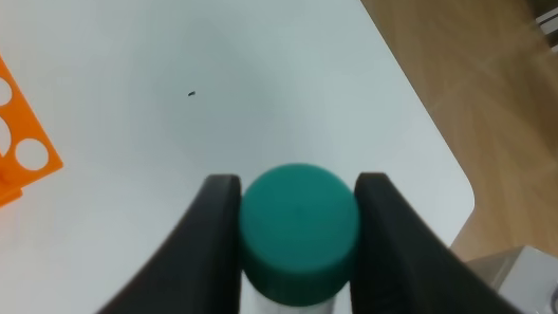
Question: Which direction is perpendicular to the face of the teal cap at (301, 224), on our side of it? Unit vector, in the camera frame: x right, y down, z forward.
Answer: [0.00, -0.60, -0.80]

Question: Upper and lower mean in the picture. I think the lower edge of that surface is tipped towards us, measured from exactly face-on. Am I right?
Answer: yes

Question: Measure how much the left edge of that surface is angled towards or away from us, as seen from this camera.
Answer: towards us by 2 degrees

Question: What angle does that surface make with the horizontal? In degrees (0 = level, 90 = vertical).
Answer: 44 degrees

